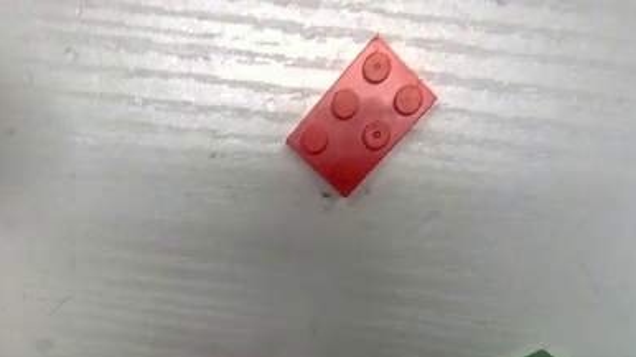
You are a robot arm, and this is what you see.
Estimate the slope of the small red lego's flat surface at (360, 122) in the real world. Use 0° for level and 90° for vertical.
4 degrees.
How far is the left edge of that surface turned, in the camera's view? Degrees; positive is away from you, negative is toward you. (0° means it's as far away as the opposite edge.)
-6
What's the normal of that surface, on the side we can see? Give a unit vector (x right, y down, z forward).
(0.05, 0.08, -1.00)
